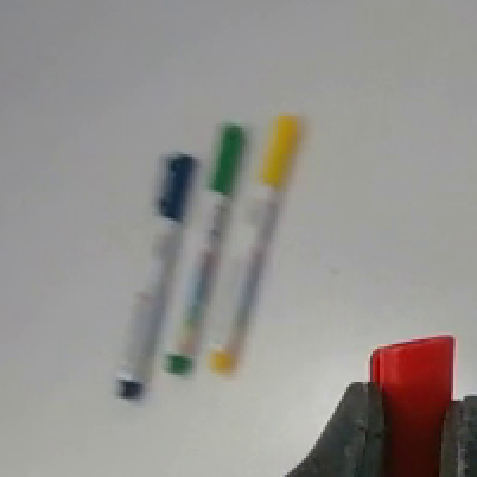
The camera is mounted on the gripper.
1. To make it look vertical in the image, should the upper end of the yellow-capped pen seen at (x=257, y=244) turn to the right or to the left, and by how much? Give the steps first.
Ends: upper (x=290, y=114); lower (x=224, y=373)
Result: turn it 14 degrees to the left
